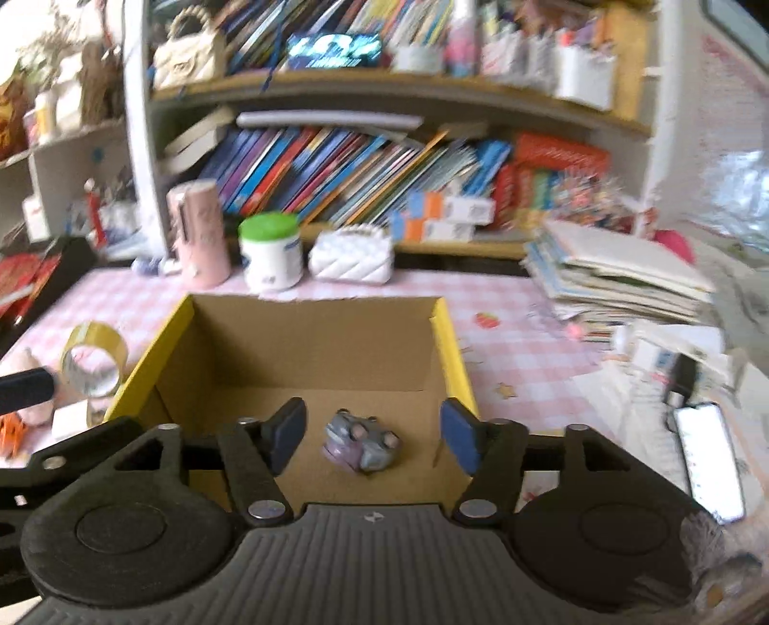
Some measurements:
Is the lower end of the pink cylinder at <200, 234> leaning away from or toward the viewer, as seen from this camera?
away
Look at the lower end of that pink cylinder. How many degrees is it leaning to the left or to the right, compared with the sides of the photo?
right by 8 degrees
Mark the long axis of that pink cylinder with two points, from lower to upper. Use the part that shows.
<208, 288> and <193, 181>
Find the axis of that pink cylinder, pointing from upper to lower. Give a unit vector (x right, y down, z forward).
x=-0.07, y=0.84, z=0.53
